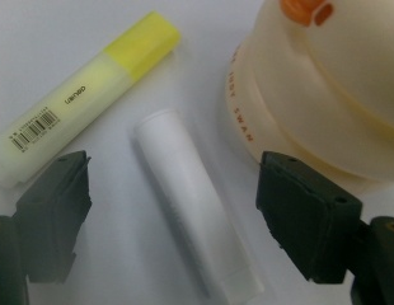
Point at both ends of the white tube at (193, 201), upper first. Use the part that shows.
(151, 115) and (242, 302)

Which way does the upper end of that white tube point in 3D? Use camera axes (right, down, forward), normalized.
x=-0.44, y=-0.89, z=0.13

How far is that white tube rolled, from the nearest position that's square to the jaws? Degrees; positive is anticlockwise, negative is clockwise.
28

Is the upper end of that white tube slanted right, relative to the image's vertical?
nope

